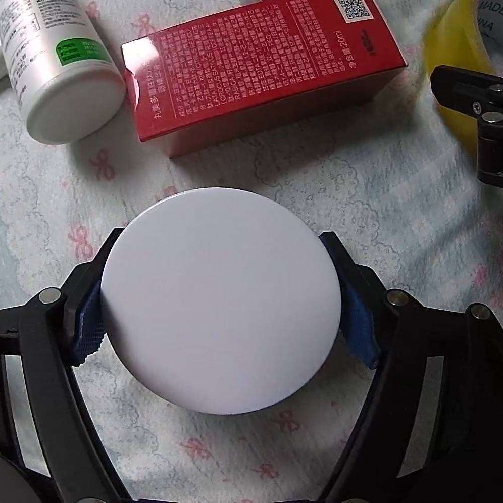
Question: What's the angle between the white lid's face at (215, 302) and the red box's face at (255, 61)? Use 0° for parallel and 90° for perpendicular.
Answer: 18 deg.

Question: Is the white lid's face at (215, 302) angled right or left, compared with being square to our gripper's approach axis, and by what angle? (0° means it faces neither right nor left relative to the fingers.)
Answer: Left by 2 deg.

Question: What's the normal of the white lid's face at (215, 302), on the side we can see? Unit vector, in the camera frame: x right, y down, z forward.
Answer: [0.07, -0.14, -0.99]

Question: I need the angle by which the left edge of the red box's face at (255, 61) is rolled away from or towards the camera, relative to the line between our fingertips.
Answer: Away by 5 deg.

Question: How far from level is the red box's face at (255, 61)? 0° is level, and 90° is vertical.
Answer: 3 deg.

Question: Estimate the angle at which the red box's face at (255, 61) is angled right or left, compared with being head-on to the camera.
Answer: Right by 1 deg.

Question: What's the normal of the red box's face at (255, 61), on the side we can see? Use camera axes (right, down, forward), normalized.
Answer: [0.01, 0.16, -0.99]

